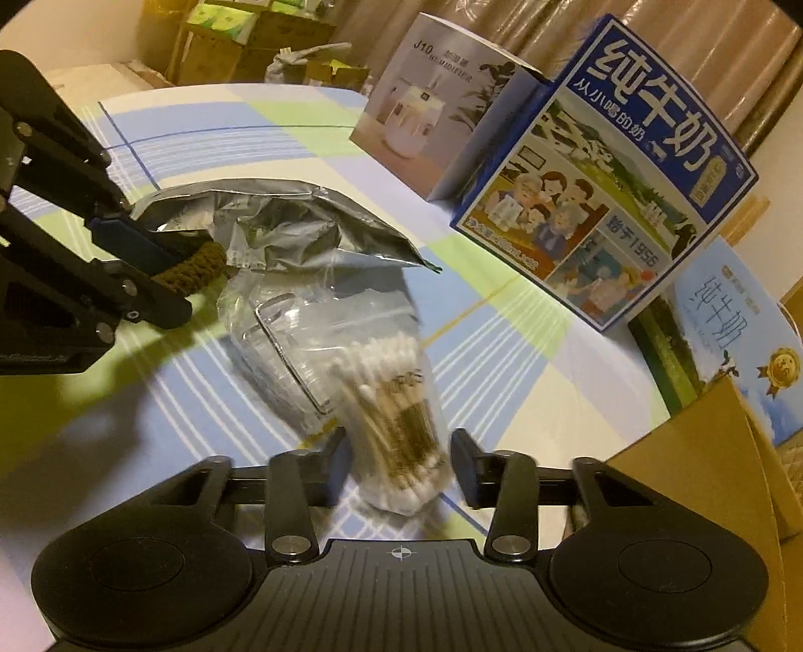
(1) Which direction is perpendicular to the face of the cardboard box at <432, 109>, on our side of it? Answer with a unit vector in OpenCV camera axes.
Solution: x=-0.56, y=0.36, z=-0.75
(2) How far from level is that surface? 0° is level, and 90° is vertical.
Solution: 90 deg
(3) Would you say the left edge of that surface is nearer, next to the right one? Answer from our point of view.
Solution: no
